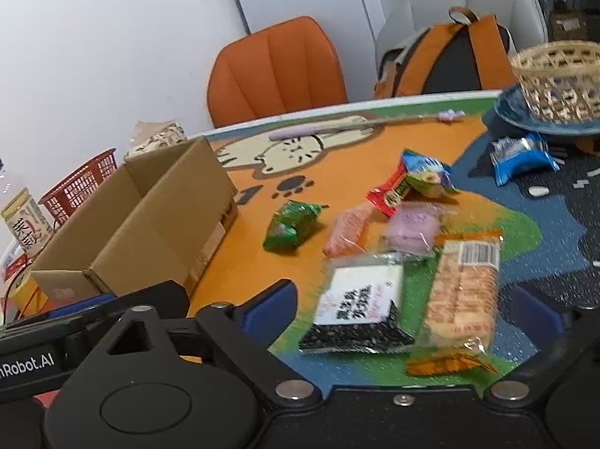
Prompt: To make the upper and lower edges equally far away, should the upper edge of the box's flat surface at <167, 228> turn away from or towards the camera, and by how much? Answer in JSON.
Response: {"turn": "towards", "degrees": 14}

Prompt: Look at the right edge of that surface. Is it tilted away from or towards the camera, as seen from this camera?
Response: away

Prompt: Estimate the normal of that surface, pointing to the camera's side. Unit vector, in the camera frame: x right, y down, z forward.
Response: (0.84, -0.21, -0.50)

